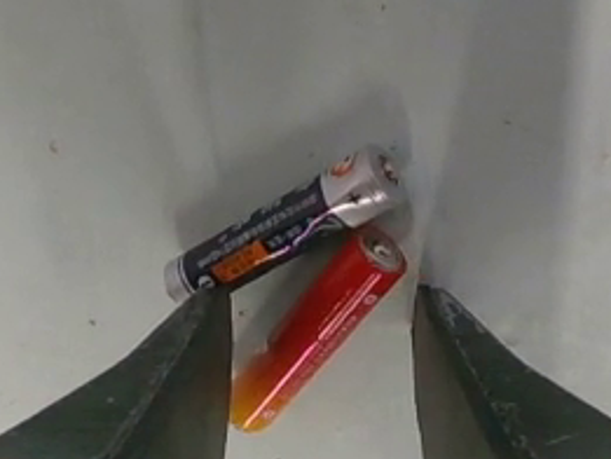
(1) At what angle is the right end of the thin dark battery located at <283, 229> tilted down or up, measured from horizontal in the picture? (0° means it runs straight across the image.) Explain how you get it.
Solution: Ends: right <397, 170>; left <167, 289>
Result: Up by 27 deg.
